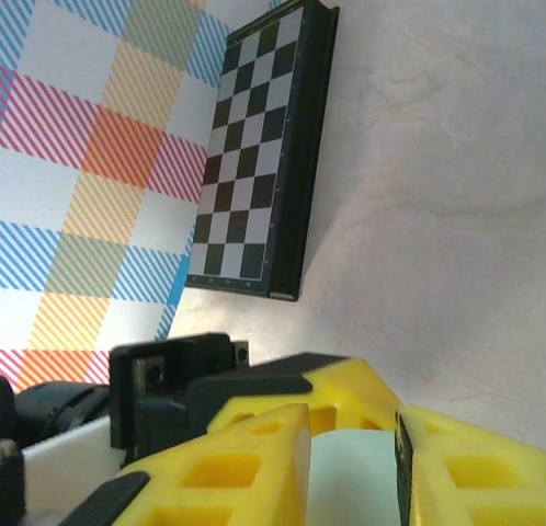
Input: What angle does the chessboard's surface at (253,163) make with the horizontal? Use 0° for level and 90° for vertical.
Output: 0 deg
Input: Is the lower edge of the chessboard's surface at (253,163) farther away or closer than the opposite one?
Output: Closer
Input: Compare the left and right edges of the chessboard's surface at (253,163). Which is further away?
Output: Left
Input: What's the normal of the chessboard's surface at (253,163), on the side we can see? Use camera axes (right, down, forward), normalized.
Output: [-0.77, -0.16, -0.62]
